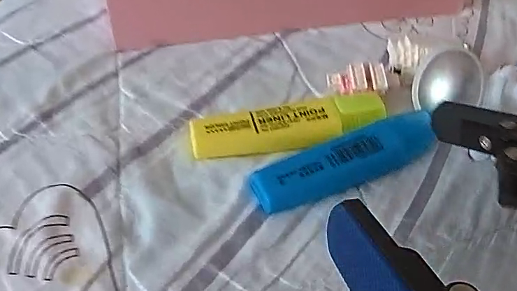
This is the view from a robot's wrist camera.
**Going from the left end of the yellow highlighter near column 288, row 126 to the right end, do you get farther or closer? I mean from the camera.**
Farther.

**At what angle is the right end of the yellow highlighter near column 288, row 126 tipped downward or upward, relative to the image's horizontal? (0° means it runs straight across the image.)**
12° up.

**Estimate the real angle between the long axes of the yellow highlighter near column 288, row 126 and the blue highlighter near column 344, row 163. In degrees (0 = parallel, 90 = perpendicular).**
10°.

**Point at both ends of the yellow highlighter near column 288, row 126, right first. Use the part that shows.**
column 384, row 105 and column 191, row 145

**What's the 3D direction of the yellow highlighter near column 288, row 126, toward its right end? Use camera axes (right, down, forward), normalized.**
(0.97, -0.18, 0.18)

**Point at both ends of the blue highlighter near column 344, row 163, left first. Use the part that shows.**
column 253, row 197 and column 433, row 124

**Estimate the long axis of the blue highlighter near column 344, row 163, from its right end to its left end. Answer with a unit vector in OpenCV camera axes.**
(-0.91, 0.29, -0.31)

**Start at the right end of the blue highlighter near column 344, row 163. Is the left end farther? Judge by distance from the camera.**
No.

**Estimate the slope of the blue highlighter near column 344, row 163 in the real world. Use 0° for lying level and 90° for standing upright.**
1°.

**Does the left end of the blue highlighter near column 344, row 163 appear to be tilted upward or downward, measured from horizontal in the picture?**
Down.

